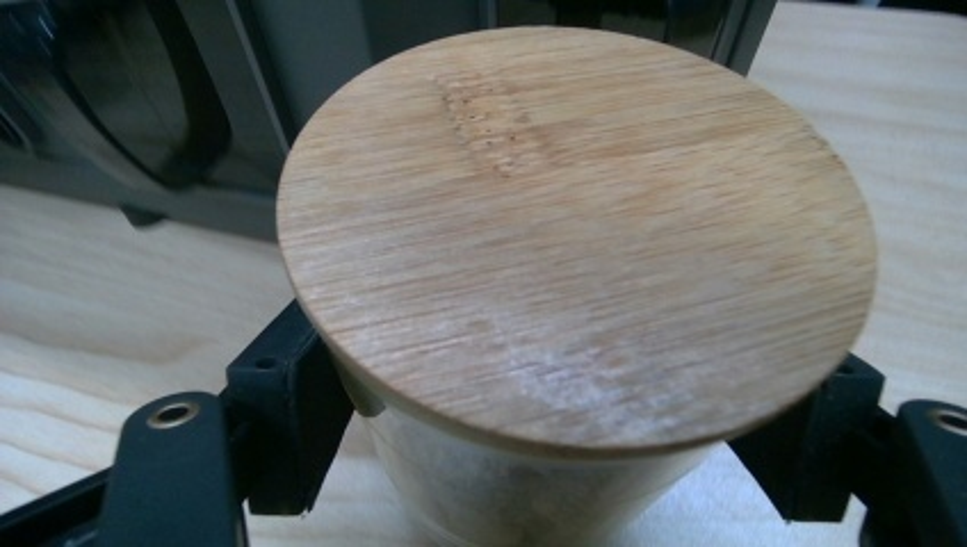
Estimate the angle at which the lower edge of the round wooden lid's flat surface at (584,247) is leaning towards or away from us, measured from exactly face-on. Towards us by 39°
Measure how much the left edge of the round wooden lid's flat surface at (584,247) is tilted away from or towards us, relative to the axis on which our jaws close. Towards us by 1°
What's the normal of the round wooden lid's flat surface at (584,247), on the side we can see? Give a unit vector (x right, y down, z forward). [0.03, -0.58, -0.82]
